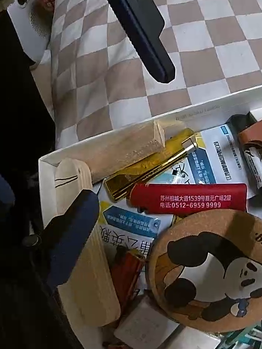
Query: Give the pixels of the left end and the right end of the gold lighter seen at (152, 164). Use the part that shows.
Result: (107, 192) and (196, 137)
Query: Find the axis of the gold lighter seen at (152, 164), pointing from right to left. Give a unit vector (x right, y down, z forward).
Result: (-0.85, 0.52, 0.09)
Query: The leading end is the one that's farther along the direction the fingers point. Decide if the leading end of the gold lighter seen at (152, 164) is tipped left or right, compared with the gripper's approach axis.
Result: Right.
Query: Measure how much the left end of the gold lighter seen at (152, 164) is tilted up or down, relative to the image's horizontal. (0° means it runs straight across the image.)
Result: 31° down.
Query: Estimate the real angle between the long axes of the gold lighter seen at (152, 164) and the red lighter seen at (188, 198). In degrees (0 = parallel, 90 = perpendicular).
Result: 31°.
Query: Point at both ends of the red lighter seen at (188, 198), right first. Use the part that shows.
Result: (246, 194) and (129, 199)
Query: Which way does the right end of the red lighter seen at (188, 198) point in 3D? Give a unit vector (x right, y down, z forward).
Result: (0.97, -0.02, -0.26)
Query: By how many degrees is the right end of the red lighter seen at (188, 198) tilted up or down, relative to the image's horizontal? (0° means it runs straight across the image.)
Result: 3° up.
